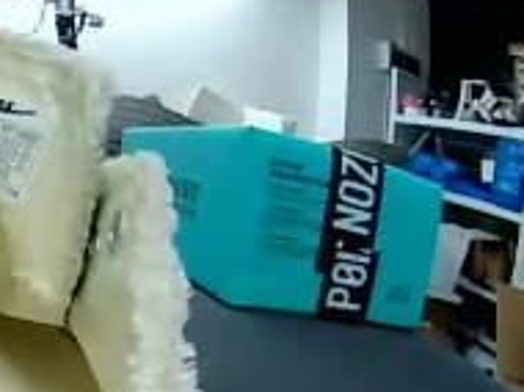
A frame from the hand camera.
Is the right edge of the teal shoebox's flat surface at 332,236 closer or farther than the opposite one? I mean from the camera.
Farther
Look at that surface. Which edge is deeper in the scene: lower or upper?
Lower
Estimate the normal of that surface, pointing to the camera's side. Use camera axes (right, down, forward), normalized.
x=0.48, y=0.11, z=-0.87
